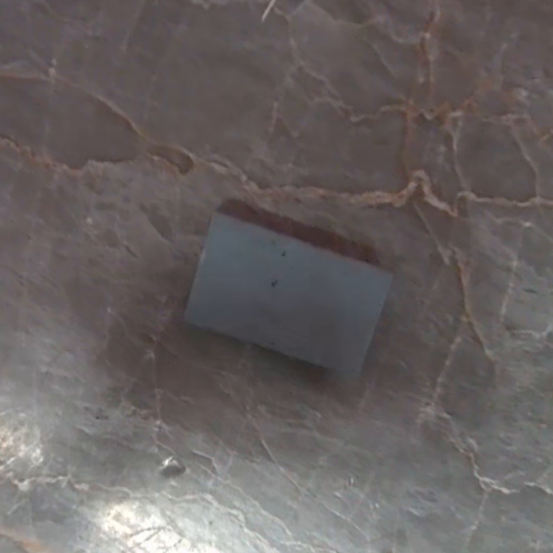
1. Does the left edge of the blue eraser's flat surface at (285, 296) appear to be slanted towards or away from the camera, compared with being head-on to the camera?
Towards.
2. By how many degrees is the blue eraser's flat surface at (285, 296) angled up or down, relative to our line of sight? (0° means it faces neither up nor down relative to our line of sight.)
4 deg down.
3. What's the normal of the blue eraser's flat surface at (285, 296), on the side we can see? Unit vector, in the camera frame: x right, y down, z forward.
[0.14, 0.04, -0.99]
